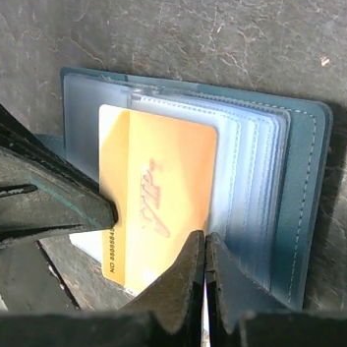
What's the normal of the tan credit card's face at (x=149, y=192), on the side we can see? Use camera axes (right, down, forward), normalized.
(-0.55, 0.18, -0.81)
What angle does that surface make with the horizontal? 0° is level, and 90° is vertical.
15°
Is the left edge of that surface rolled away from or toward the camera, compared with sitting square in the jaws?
away
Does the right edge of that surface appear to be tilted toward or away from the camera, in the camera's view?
toward
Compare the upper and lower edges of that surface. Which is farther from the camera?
lower
